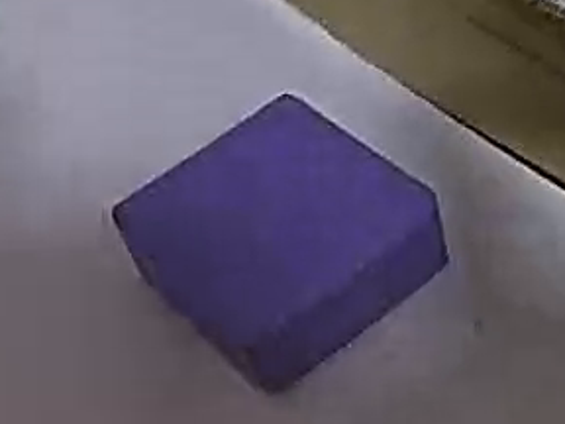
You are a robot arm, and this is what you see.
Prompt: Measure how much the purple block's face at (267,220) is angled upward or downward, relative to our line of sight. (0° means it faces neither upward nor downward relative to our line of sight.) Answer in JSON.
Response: {"direction": "up", "degrees": 34}

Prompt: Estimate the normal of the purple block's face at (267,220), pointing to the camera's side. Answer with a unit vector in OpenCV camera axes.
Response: (-0.16, -0.56, -0.82)

